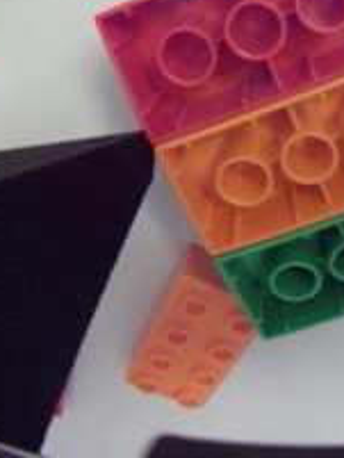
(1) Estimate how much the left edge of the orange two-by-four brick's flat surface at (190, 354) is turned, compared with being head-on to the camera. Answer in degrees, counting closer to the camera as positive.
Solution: -8
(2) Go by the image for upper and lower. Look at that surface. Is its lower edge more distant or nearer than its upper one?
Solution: More distant
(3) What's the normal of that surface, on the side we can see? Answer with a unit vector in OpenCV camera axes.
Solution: [-0.14, 0.53, -0.84]
